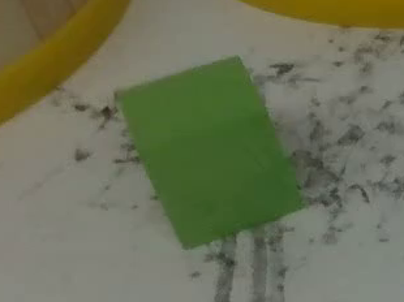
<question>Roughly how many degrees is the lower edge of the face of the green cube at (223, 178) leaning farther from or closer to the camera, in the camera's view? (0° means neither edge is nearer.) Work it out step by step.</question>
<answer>Normal (right, down, forward): (0.08, 0.49, -0.87)
Result: Farther from the camera by 31°.</answer>
